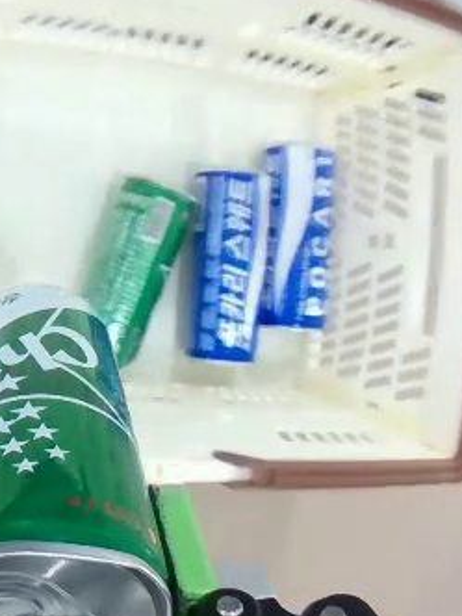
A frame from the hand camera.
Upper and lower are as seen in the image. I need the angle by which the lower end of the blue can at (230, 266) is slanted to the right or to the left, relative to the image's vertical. to the left by 3 degrees
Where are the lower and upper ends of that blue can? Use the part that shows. (224, 361) and (233, 171)
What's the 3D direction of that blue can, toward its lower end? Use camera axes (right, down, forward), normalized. [-0.06, 1.00, 0.05]
